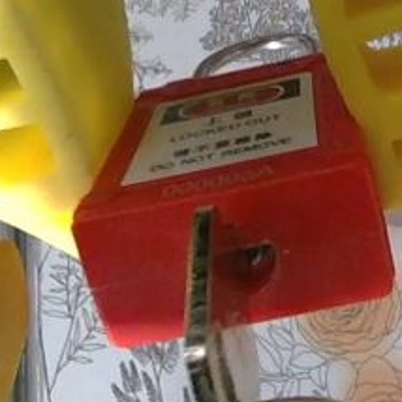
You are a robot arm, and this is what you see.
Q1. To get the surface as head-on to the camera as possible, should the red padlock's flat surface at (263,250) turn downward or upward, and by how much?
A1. Turn it up by 32 degrees.

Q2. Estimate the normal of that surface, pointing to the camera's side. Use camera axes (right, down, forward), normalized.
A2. [-0.10, 0.48, -0.87]

